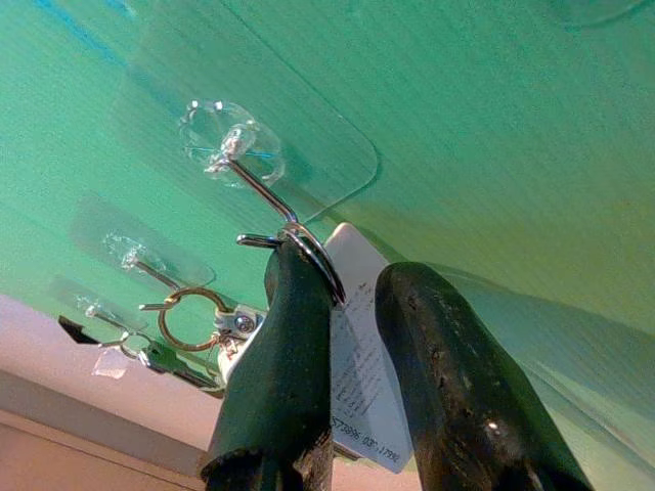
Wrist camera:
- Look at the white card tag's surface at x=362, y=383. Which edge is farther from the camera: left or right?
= The right edge
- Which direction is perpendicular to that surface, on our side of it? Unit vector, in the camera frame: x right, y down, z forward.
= [0.43, -0.24, -0.87]
